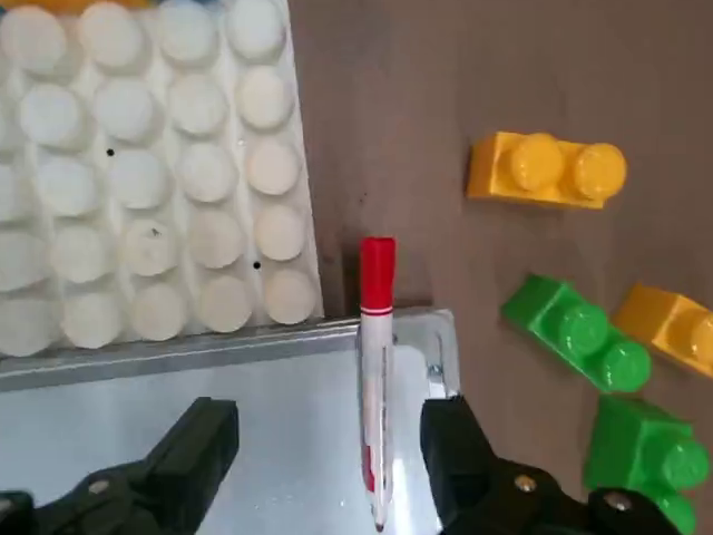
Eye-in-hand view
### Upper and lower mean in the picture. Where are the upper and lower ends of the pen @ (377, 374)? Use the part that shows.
(376, 237) and (378, 531)

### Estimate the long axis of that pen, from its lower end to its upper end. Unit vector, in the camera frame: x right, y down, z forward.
x=-0.02, y=-0.95, z=-0.32

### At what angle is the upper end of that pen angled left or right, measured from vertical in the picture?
0°

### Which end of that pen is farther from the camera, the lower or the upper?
the lower end

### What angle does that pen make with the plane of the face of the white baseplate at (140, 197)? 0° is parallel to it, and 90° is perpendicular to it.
12°

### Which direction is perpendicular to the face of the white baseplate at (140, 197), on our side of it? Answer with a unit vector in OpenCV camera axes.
x=0.08, y=0.12, z=-0.99

